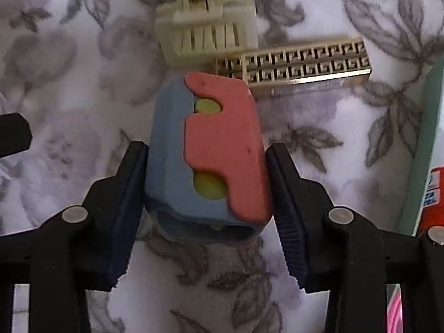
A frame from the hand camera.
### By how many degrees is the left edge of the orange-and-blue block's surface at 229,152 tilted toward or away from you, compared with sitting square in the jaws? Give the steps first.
Normal (right, down, forward): (0.07, -0.42, -0.91)
Line between the fingertips: (1.00, -0.01, 0.06)
Result: 1° toward me

